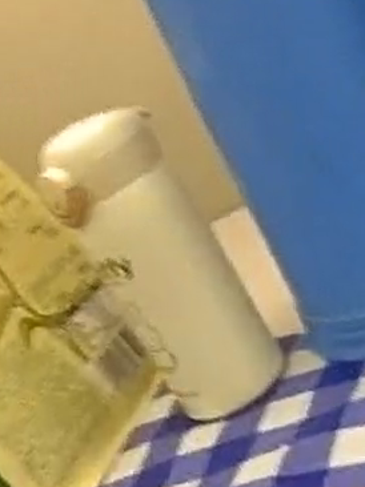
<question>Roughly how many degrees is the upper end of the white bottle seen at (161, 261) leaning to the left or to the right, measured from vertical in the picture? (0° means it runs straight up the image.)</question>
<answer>Left by 33°</answer>
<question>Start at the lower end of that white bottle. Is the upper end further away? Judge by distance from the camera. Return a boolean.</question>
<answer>False</answer>
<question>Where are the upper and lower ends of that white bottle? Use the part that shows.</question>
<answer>(73, 122) and (251, 401)</answer>
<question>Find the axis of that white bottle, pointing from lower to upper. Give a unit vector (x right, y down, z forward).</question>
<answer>(-0.52, -0.82, -0.25)</answer>
